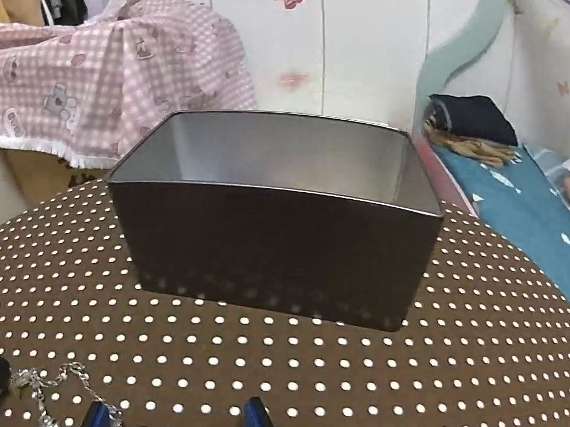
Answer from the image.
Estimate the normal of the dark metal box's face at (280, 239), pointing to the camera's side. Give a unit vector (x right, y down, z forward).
[-0.12, 0.55, -0.82]

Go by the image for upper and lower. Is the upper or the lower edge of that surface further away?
lower

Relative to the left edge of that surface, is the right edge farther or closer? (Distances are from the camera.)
closer

